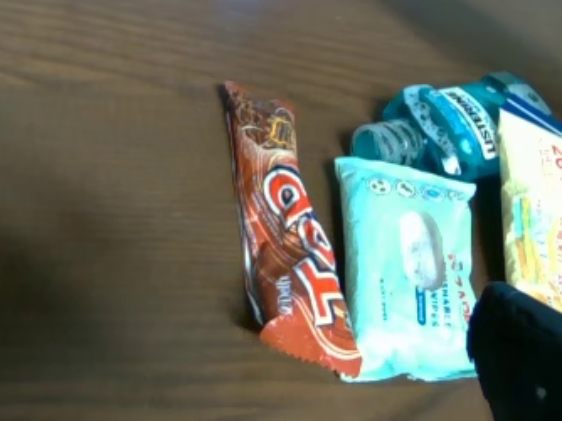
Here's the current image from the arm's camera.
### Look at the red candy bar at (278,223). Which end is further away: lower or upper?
The upper end

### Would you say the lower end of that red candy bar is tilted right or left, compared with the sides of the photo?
Right

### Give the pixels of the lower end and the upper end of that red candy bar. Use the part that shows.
(317,385) and (243,78)

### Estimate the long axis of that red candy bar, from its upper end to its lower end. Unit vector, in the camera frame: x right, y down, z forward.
[0.20, 0.84, -0.50]

